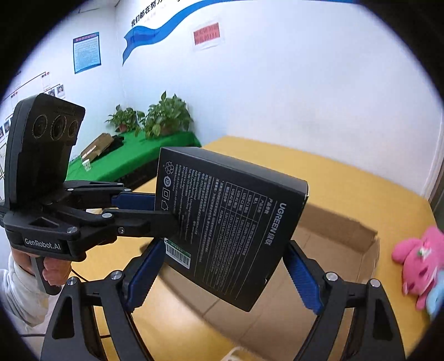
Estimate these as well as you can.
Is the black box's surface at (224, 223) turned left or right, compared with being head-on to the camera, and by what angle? left by 24°
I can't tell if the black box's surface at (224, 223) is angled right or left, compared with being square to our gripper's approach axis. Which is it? left
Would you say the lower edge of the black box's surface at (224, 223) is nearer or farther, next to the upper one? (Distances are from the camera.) farther
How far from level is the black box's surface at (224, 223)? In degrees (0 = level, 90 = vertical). 64°
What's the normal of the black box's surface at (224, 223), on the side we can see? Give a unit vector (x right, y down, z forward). x=-0.39, y=0.11, z=-0.91
